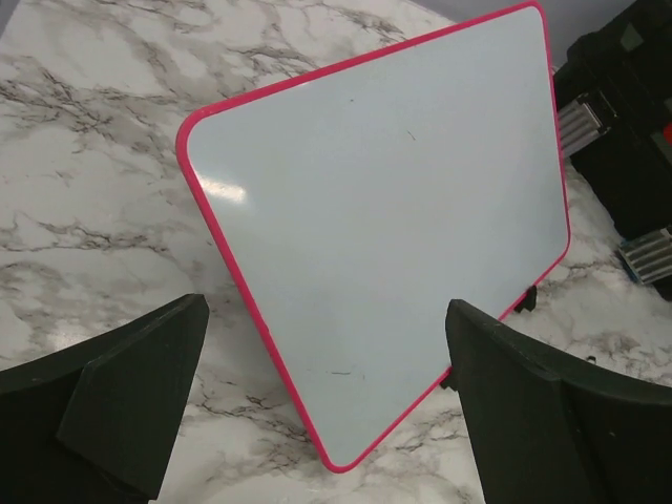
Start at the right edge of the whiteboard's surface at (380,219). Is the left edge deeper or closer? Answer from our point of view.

Closer.

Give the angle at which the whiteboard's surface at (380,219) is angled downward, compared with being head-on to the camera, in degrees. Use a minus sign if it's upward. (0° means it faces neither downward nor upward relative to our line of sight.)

5

